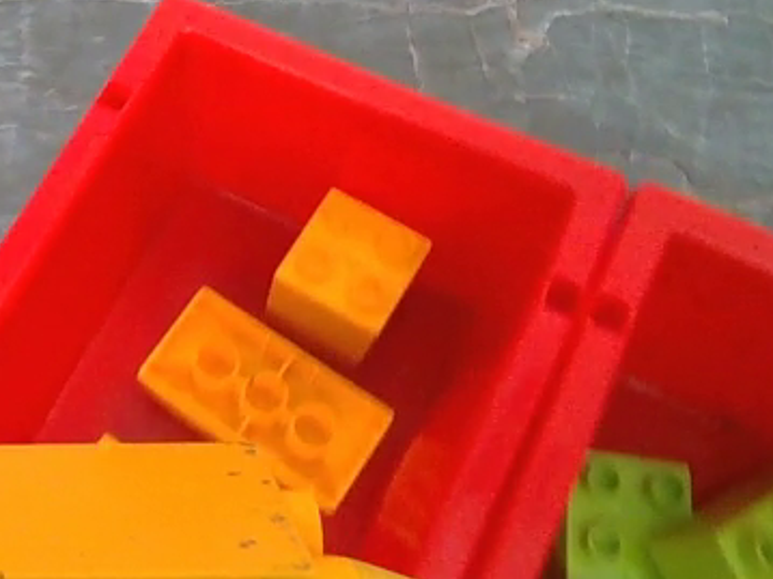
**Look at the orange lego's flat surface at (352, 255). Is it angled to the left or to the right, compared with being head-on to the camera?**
Right.

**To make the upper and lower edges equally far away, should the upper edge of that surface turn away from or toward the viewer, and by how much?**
Turn it 18° toward the viewer.

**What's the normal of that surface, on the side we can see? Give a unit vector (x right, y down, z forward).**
(0.18, -0.27, -0.94)

